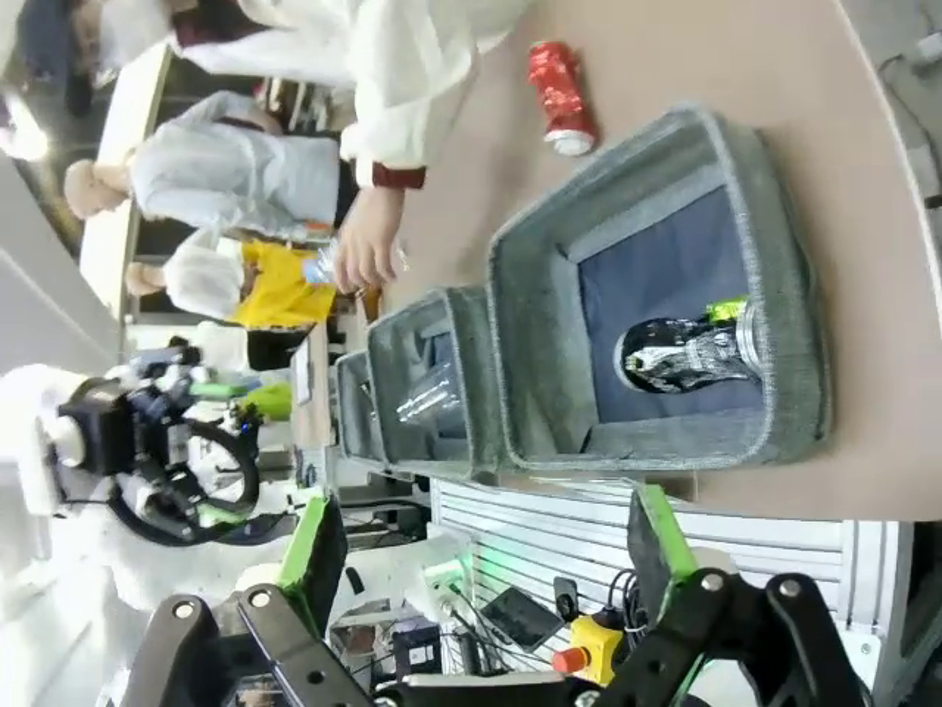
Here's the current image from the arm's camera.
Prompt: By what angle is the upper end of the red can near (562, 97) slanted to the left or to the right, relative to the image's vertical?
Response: 17 degrees left

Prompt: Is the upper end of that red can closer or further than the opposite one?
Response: further

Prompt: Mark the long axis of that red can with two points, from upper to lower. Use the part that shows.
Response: (545, 41) and (578, 155)

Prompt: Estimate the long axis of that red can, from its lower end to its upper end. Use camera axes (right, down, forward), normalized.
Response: x=-0.16, y=-0.97, z=0.16

